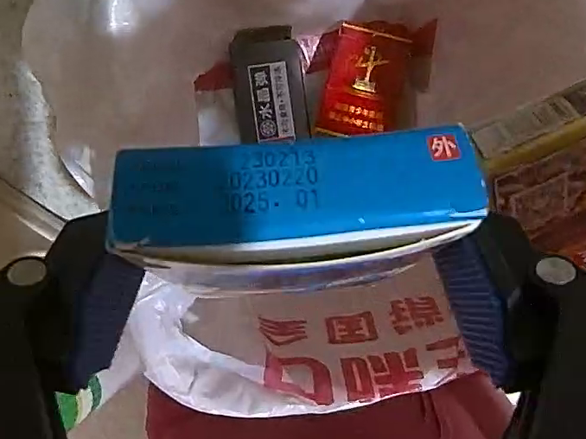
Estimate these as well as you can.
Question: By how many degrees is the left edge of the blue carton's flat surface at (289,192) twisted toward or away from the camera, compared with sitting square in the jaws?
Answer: 0°.

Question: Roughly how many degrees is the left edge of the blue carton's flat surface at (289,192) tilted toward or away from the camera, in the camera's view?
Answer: Toward by 1°.

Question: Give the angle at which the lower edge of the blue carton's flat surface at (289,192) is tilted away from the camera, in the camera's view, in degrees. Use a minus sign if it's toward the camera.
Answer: -17

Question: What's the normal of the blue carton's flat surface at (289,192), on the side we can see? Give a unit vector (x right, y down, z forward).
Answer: x=0.02, y=-0.24, z=-0.97

